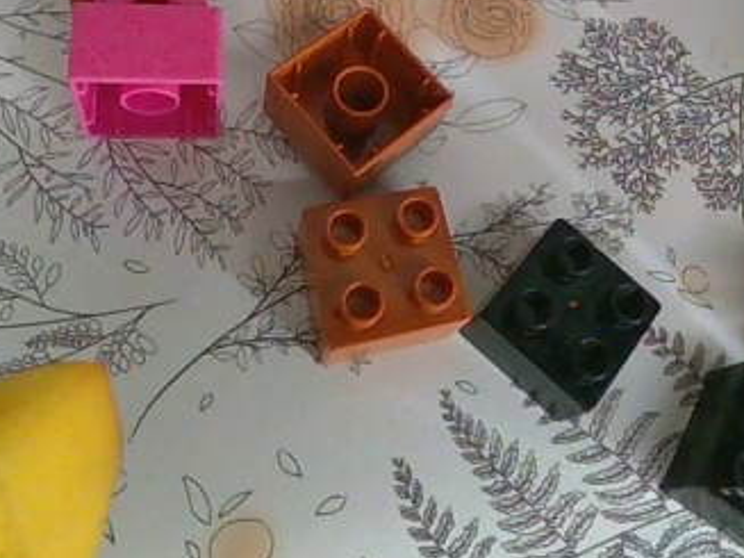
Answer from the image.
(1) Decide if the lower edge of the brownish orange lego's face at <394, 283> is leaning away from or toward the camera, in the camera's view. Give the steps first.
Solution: Normal (right, down, forward): x=0.07, y=-0.29, z=-0.95
Result: Toward the camera.
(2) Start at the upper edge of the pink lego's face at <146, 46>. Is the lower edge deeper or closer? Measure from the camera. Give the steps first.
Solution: Normal (right, down, forward): x=0.13, y=-0.23, z=-0.97
Result: Closer.
